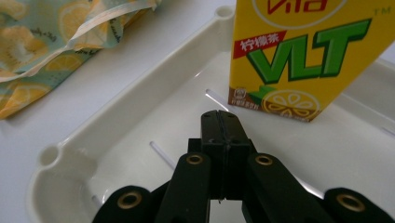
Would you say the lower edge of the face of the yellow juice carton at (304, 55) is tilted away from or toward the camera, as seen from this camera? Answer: away
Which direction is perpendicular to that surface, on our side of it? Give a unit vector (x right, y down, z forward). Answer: (-0.30, 0.84, -0.46)
